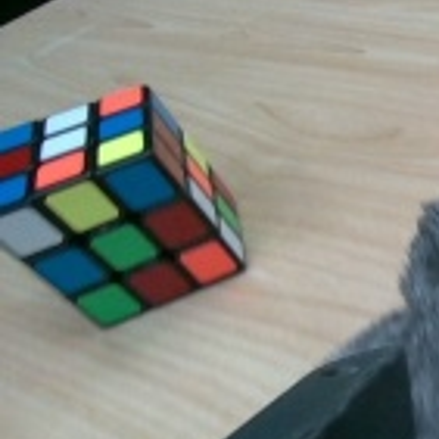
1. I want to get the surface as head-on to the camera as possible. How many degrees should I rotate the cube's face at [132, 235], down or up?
Turn it up by 32 deg.
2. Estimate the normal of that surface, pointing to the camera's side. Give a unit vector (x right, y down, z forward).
(0.06, 0.52, -0.85)
